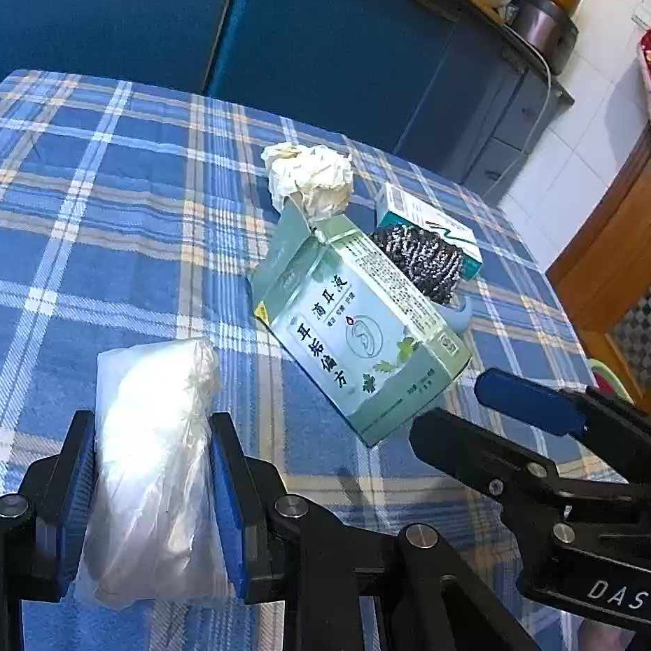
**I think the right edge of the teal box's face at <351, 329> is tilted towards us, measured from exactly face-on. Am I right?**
Yes.

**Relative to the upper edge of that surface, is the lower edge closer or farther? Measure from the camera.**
Farther.

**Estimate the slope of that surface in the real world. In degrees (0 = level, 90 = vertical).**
84 degrees.

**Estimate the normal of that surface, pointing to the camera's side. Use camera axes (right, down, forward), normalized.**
[-0.51, 0.32, -0.80]

